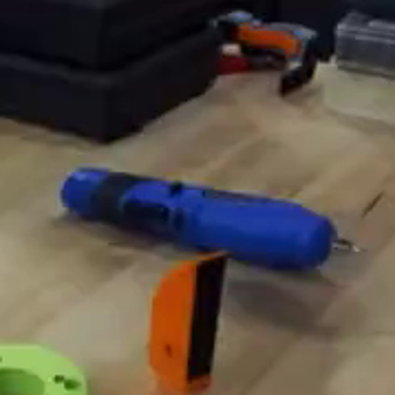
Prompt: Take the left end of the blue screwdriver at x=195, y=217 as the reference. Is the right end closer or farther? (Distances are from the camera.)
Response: Closer.

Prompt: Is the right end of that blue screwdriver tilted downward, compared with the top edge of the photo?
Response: Yes.

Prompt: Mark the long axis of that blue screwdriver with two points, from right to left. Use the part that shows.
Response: x=331, y=249 and x=62, y=186

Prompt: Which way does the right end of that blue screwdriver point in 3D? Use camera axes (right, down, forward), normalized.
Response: (0.91, 0.21, -0.35)

